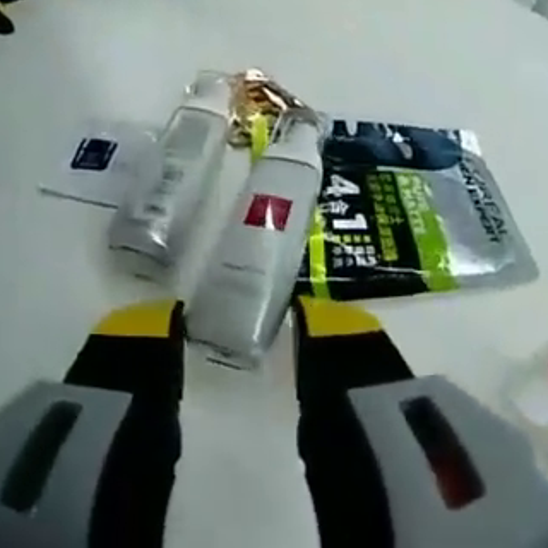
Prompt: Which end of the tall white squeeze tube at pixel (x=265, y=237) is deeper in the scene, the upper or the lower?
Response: The upper end

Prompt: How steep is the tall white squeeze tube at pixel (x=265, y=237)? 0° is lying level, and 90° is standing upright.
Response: 1 degree

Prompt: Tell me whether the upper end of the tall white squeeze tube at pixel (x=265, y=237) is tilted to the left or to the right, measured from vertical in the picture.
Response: To the right

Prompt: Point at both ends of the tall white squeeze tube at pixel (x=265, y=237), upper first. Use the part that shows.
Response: (x=307, y=110) and (x=219, y=361)

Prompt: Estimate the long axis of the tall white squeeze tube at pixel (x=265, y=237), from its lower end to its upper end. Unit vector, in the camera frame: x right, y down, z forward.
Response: x=0.26, y=-0.84, z=0.47

